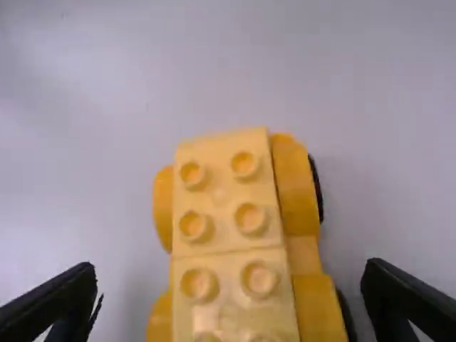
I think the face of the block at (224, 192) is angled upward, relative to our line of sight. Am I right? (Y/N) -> Y
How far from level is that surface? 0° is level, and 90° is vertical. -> 1°
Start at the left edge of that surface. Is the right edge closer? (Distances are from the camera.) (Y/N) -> Y
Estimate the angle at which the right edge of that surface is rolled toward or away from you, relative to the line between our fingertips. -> 13° toward
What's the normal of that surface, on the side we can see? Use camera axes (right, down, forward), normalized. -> (-0.24, -0.43, -0.87)
